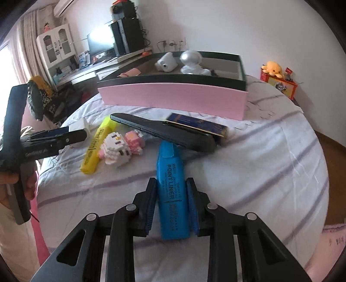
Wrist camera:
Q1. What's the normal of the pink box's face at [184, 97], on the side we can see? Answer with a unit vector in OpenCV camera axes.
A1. [-0.39, 0.67, -0.63]

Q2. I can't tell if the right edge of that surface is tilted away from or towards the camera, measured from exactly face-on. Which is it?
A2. Towards

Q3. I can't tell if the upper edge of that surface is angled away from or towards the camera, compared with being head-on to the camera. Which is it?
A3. Towards

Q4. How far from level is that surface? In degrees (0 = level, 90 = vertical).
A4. 88°

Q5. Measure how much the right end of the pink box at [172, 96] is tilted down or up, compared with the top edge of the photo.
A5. 4° down

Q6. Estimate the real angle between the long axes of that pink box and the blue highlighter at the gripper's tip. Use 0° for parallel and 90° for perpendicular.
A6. 62°

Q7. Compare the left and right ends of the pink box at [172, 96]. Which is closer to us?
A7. Right

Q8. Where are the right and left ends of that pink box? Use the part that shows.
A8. [245, 107] and [98, 96]

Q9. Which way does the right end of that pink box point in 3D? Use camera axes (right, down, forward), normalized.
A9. [0.92, 0.20, -0.35]

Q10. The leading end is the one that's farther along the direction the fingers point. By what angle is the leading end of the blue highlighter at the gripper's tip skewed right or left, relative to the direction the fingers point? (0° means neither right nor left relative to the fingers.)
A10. 5° left

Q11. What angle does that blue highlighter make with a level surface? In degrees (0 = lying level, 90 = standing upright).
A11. 2°

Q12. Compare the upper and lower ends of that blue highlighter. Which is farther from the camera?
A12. Upper

